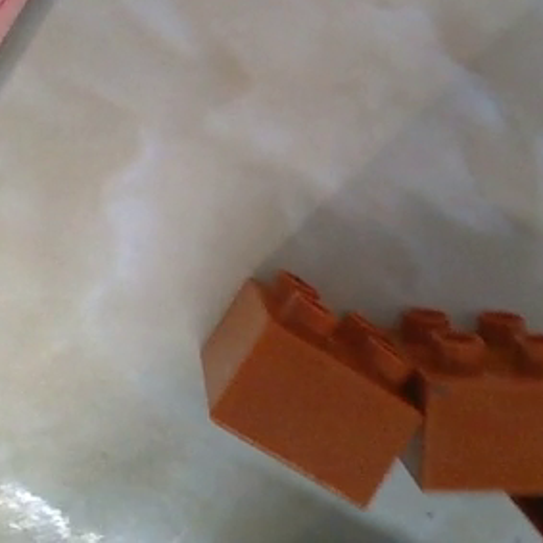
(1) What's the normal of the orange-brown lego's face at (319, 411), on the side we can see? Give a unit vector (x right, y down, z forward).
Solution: [0.10, 0.23, -0.97]
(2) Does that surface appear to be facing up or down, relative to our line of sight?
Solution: Down.
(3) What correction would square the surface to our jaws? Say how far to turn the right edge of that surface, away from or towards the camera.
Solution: Turn it 4 degrees towards the camera.
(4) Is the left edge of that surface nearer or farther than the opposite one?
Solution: Nearer.
